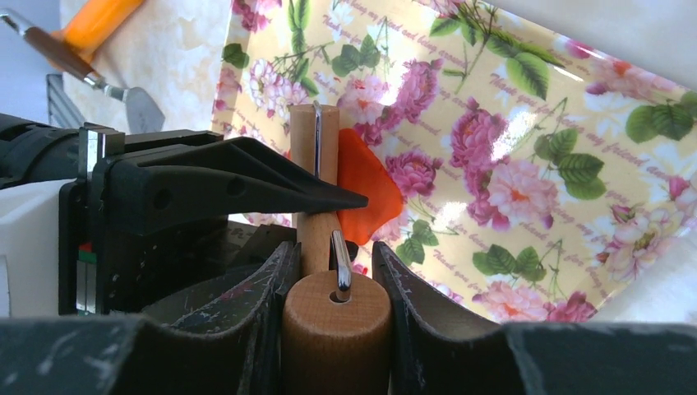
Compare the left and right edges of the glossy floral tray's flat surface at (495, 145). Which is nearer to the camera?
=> right
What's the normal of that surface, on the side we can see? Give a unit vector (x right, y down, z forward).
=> x=-0.60, y=0.22, z=-0.77
